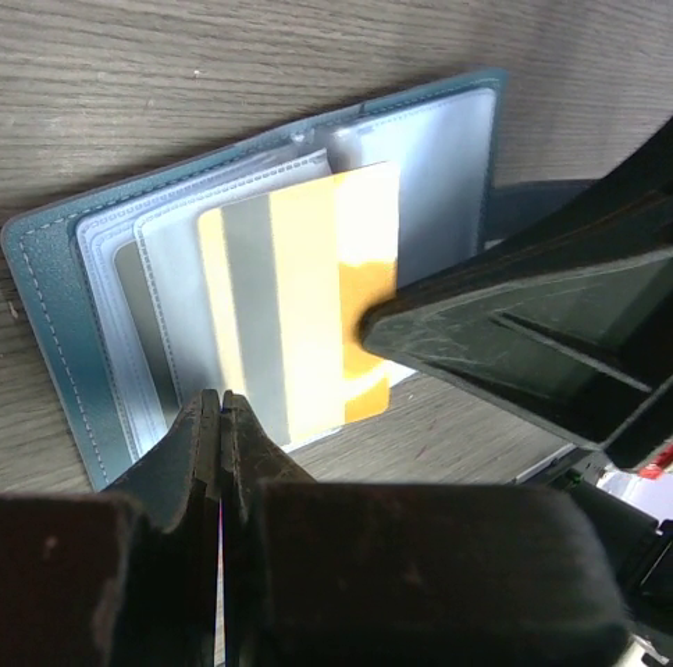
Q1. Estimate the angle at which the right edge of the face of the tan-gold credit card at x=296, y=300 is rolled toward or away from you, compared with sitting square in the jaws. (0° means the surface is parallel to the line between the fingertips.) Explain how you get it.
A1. Normal (right, down, forward): (0.48, 0.44, -0.76)
Line between the fingertips: (0.98, 0.00, 0.20)
Result: 18 degrees away

